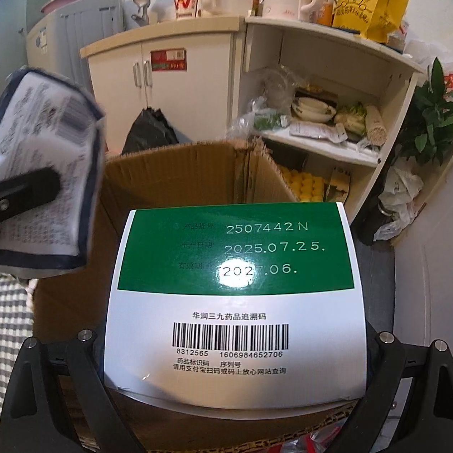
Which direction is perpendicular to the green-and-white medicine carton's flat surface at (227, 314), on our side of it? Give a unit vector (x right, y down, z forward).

[-0.11, -0.47, -0.87]

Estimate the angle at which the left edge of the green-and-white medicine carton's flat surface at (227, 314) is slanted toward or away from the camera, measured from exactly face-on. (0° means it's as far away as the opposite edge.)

6 deg away

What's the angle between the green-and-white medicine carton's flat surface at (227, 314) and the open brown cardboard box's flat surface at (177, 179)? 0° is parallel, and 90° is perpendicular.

79 deg

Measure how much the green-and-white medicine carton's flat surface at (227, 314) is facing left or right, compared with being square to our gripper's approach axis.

6 deg left

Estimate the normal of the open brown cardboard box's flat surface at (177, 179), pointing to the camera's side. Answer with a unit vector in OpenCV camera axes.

[0.21, 0.73, -0.65]

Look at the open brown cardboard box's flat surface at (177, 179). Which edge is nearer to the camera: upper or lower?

upper

